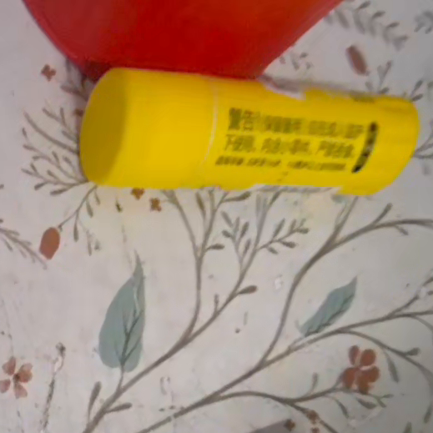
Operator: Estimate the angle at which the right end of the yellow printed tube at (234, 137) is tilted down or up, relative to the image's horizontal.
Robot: 6 degrees down.
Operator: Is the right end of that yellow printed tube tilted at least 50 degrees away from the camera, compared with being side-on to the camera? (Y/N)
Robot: N
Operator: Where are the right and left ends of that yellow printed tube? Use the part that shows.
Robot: (412, 154) and (82, 122)
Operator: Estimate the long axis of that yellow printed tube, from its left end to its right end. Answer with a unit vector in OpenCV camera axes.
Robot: (0.76, 0.11, 0.64)
